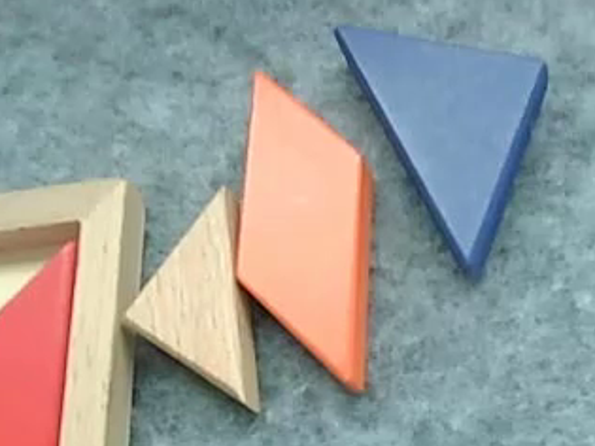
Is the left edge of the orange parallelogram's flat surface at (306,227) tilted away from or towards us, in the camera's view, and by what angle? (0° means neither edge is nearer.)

21° away from us.

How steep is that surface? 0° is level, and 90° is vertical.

1°.

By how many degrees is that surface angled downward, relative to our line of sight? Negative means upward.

-31

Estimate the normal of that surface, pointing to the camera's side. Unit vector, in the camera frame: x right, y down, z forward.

[-0.32, -0.49, -0.81]

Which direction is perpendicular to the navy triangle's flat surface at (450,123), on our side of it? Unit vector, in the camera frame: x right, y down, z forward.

[-0.31, -0.49, -0.82]

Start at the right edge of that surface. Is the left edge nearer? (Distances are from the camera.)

No.

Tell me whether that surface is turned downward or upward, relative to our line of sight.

Upward.

